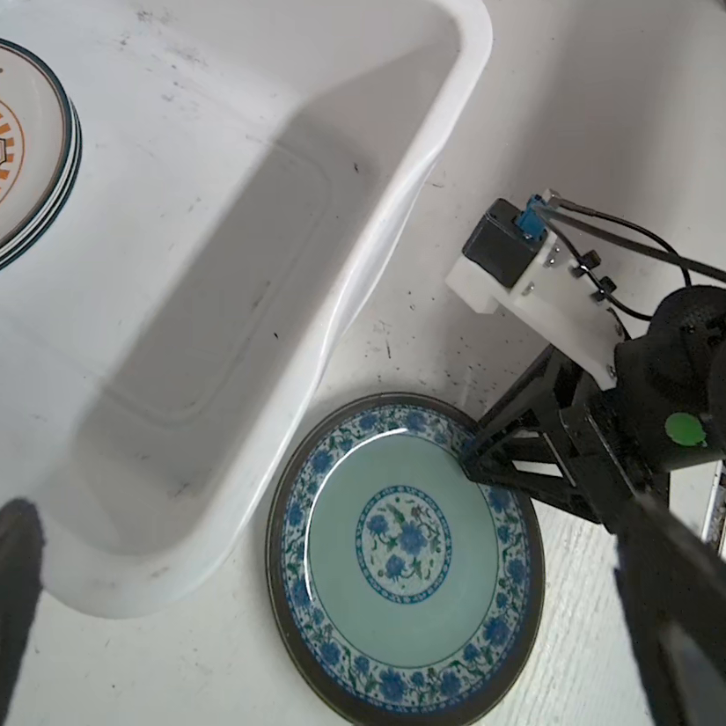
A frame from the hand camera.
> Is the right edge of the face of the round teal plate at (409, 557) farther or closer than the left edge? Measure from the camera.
Farther
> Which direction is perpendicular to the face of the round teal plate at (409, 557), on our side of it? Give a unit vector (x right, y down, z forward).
x=0.11, y=-0.21, z=-0.97
